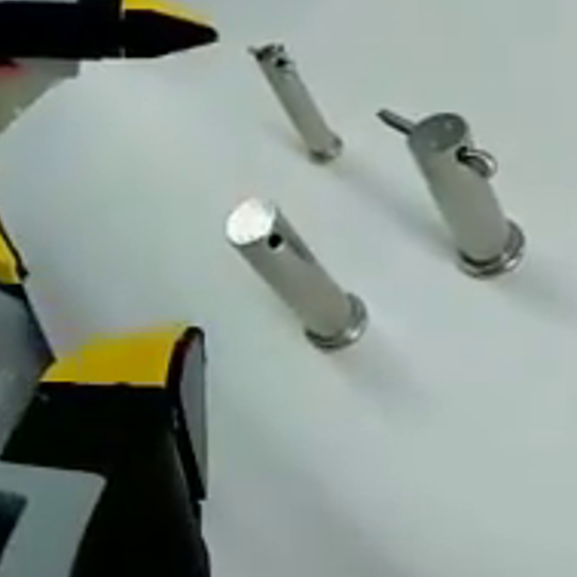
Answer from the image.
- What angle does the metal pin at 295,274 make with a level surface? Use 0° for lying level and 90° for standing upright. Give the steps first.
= Ends: lower 353,342; upper 239,205
Axis, upper to lower (right, down, forward): x=0.47, y=0.54, z=0.70
Up: x=-0.46, y=-0.54, z=-0.71
Result: 89 deg
